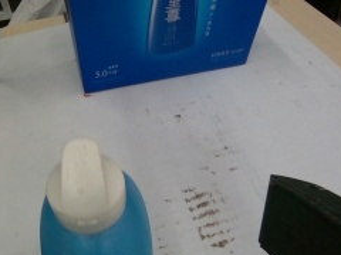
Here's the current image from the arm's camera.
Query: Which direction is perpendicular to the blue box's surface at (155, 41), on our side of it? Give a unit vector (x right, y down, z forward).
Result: x=0.31, y=0.69, z=-0.66
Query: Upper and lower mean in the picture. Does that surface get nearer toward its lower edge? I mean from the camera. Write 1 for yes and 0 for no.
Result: 0
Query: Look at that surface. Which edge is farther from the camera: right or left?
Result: Right
